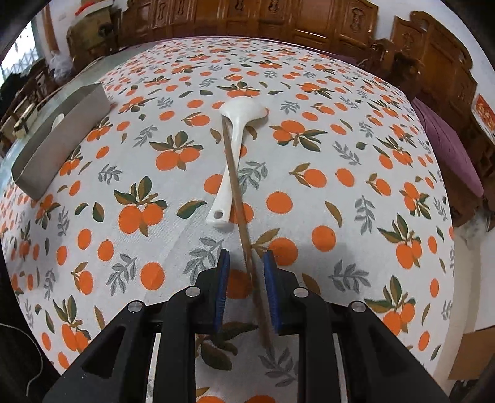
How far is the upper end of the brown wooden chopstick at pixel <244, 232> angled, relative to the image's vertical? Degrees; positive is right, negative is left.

-11

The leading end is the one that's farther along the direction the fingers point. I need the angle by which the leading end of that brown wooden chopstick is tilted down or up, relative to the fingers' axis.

up by 49 degrees

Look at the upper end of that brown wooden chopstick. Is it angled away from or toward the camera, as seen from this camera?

away from the camera

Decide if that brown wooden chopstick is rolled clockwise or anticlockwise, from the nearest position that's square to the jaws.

anticlockwise

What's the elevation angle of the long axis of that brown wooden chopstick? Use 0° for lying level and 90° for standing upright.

1 degree

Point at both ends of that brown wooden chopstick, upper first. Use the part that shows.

<222, 115> and <267, 348>

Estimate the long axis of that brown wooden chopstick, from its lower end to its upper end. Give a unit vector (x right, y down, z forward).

x=-0.19, y=-0.87, z=0.46

